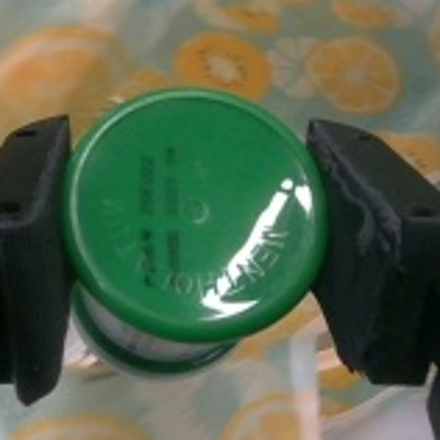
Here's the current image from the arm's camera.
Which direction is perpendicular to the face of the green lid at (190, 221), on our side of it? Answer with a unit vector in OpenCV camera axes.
x=0.19, y=-0.32, z=-0.93
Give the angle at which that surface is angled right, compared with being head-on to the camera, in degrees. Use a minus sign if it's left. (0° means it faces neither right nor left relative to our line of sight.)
9
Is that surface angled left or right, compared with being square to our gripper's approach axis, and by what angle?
5° right.
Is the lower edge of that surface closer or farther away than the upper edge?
Closer.
